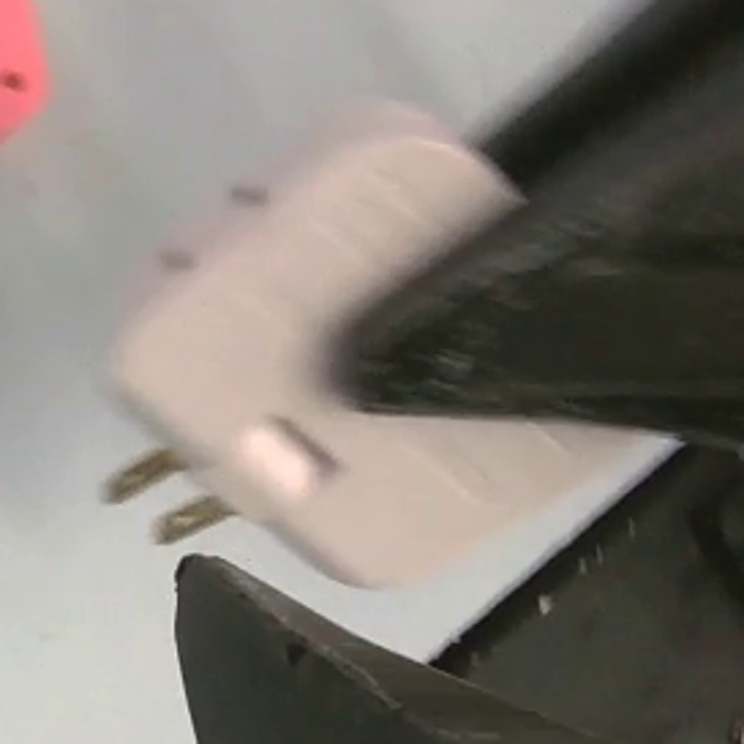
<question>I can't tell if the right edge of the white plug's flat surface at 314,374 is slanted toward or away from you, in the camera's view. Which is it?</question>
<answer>Away.</answer>
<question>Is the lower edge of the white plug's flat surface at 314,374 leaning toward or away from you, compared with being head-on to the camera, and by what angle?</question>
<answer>26° away.</answer>
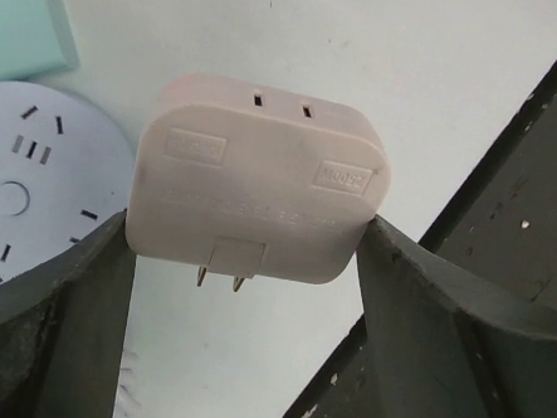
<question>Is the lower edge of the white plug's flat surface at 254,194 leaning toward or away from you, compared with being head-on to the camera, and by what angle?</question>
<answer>38° away.</answer>
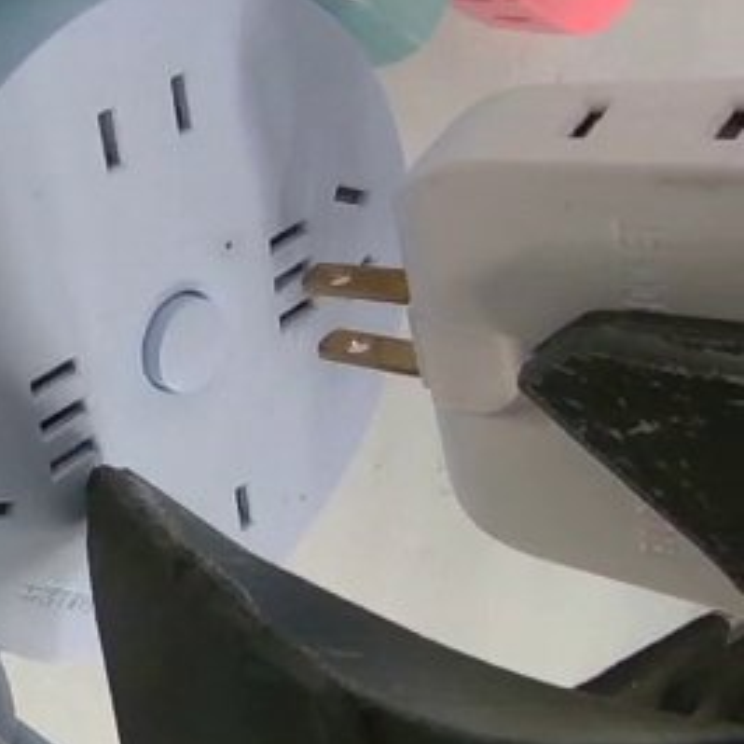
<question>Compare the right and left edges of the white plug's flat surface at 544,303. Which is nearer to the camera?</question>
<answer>Right.</answer>
